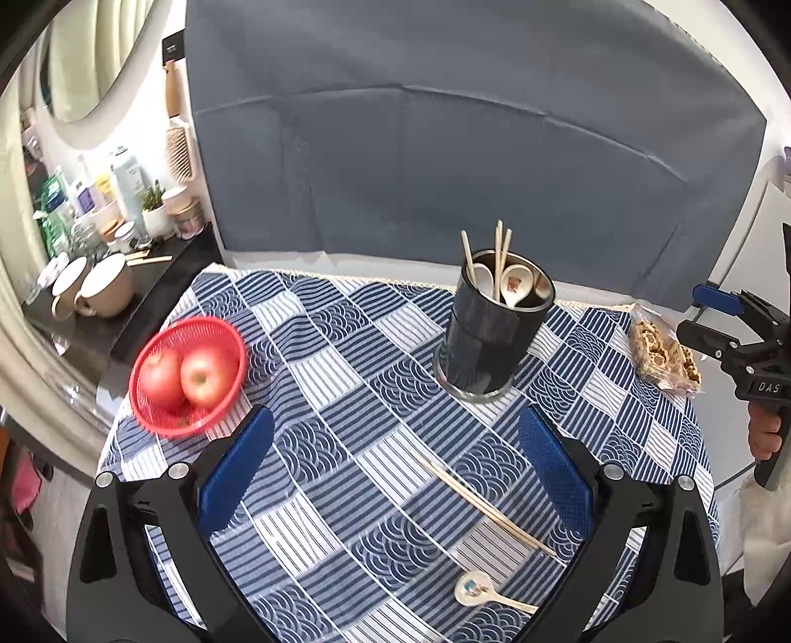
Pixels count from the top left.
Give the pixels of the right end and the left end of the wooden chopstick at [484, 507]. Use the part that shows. [555, 558] and [414, 451]
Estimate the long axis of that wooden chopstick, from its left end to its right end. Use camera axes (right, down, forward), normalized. [0.72, 0.55, -0.42]
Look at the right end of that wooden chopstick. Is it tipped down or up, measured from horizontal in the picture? down
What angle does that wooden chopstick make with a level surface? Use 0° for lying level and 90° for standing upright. 1°
